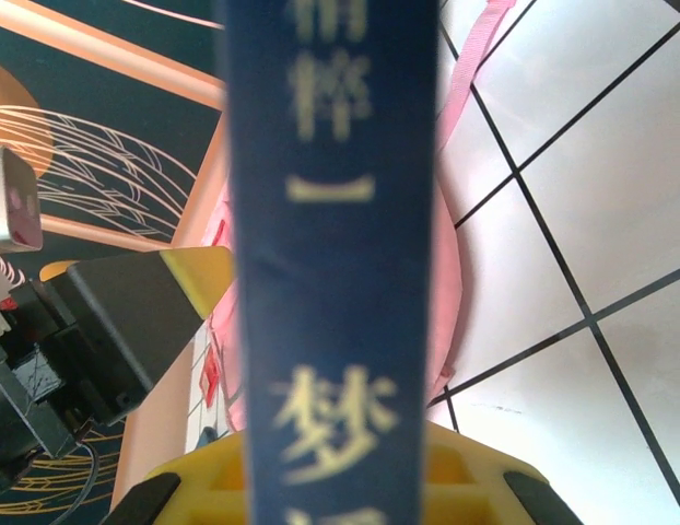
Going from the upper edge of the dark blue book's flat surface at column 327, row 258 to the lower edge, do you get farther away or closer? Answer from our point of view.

farther away

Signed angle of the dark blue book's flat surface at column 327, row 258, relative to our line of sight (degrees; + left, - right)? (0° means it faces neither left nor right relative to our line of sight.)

0

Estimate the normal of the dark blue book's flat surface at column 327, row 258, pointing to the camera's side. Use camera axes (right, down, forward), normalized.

x=0.04, y=0.16, z=-0.99

